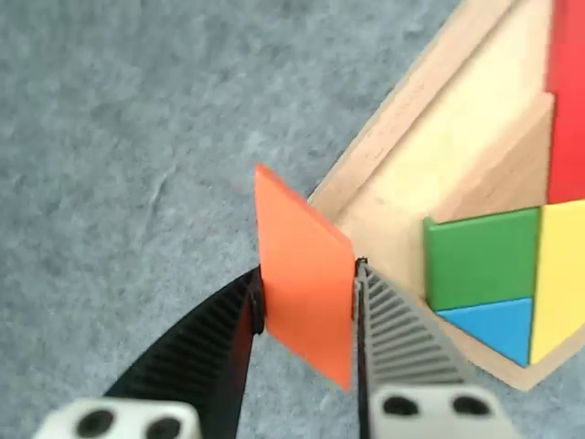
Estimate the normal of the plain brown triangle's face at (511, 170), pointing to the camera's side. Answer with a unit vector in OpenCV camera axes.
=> [-0.02, 0.41, -0.91]
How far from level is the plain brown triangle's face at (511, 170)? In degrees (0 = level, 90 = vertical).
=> 1 degree
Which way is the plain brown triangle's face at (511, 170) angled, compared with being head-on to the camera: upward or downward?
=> Downward
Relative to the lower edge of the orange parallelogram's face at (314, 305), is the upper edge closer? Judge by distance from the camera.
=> Yes
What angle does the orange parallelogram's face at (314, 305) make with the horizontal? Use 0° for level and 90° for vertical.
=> 17 degrees
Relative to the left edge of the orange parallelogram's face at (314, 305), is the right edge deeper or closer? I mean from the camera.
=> Closer
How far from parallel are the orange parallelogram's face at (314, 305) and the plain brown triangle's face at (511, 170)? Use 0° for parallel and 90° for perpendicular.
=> 17 degrees
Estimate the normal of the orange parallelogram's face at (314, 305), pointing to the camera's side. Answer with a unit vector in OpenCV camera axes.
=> [-0.31, 0.47, -0.83]
